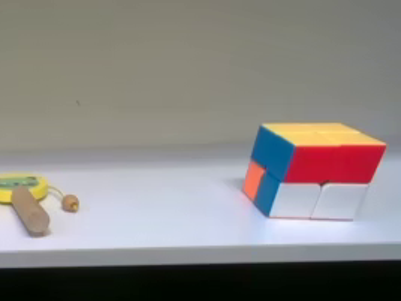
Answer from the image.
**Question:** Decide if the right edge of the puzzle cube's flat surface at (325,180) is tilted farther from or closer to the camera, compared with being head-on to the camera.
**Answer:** farther from the camera

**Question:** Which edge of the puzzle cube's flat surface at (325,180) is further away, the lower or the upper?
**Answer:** the lower edge

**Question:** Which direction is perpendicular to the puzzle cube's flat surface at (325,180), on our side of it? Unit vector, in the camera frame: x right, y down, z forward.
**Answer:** x=0.28, y=0.36, z=-0.89

